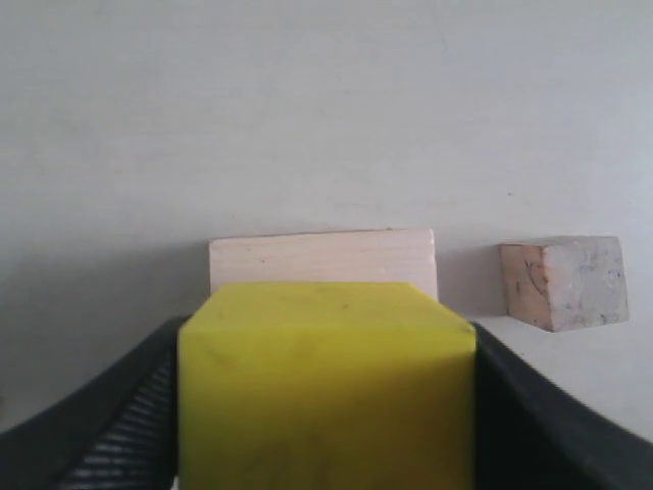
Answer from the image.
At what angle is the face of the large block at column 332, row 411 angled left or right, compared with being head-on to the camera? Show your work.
Normal (right, down, forward): (0.09, 0.00, -1.00)
Result: right by 6 deg

